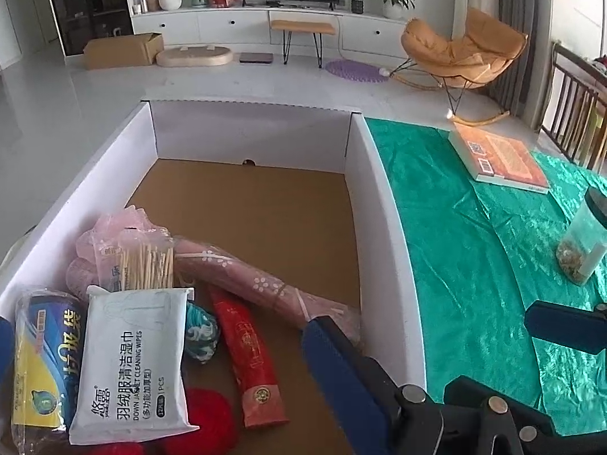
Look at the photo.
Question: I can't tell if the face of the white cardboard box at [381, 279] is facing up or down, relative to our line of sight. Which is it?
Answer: up

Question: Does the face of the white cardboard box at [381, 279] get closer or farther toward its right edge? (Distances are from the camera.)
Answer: closer

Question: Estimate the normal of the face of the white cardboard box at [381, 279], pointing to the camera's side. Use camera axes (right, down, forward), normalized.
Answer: (-0.99, -0.11, -0.07)

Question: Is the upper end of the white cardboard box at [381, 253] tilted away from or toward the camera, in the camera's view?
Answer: away

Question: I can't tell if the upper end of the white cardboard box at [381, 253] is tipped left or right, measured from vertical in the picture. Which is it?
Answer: left

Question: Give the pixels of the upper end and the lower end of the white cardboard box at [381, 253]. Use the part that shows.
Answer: [345, 116] and [393, 393]

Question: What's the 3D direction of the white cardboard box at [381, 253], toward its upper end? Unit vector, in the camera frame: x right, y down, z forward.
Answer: (0.01, -0.66, 0.75)

